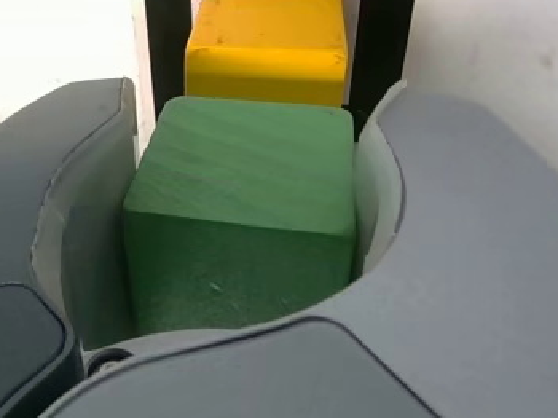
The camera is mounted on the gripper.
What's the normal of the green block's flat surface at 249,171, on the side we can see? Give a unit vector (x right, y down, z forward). [0.06, -0.71, -0.70]
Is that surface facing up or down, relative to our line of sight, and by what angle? up by 49°
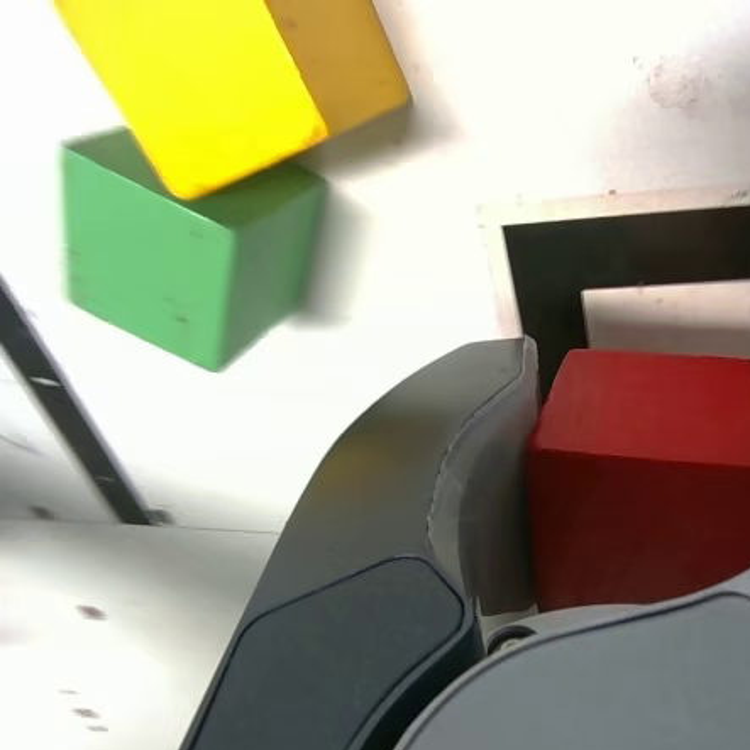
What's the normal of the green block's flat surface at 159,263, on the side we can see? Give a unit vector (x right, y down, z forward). [-0.37, 0.49, -0.79]
